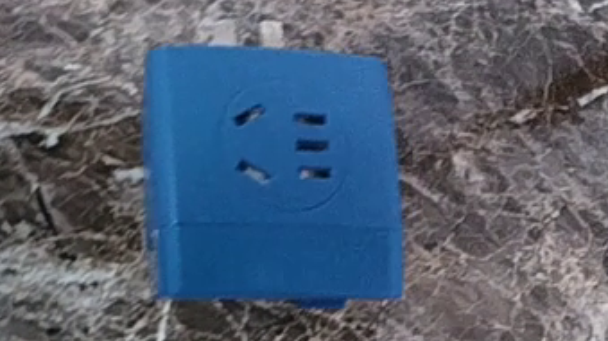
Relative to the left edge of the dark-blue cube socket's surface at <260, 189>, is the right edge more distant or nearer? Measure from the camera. More distant.
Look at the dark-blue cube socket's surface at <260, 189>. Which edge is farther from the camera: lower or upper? Upper.
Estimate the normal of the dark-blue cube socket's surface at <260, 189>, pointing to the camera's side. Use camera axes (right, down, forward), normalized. [0.28, -0.22, -0.93]
